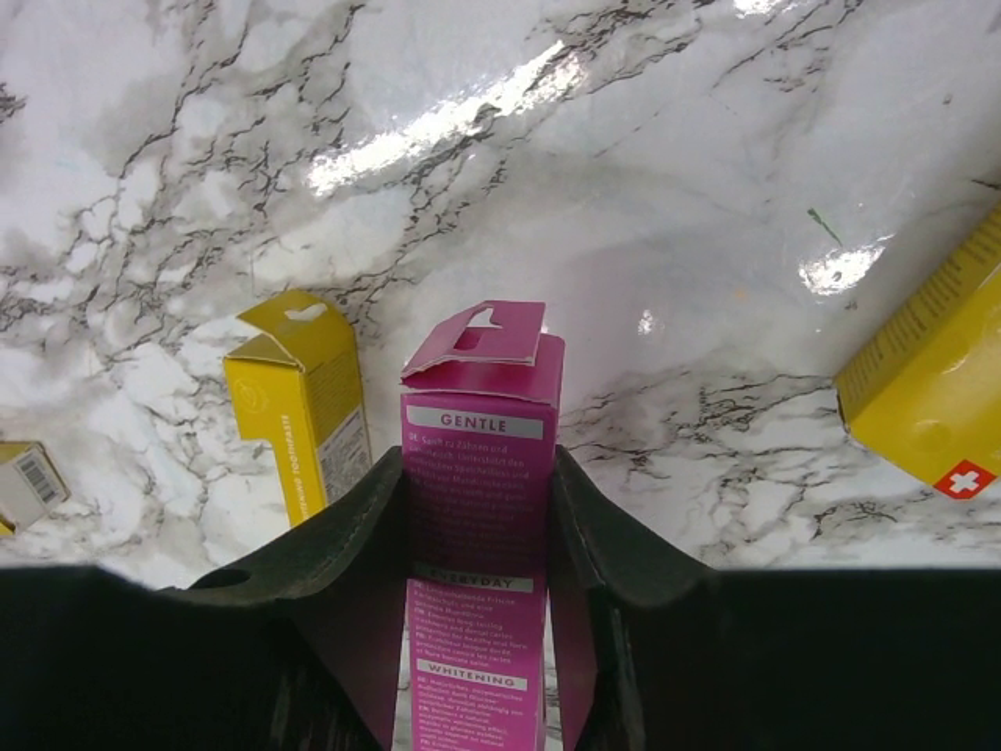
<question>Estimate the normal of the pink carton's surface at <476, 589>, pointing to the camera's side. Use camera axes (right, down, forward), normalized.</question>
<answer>x=-0.19, y=0.37, z=-0.91</answer>
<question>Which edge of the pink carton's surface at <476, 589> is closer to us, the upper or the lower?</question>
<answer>the upper edge</answer>
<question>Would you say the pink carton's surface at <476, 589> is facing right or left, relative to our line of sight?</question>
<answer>left</answer>
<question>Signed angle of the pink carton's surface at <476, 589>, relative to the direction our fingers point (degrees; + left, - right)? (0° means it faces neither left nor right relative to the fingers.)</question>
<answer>12</answer>
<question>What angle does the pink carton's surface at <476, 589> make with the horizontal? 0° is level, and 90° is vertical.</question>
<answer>8°</answer>
